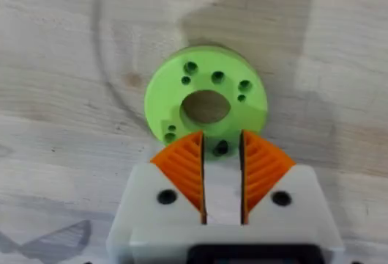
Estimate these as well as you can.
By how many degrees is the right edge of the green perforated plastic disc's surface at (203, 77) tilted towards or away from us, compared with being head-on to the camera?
Towards by 3°.
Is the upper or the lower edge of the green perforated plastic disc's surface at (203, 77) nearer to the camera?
Upper.
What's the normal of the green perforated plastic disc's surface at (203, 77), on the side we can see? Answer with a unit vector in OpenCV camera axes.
[-0.08, 0.51, -0.85]
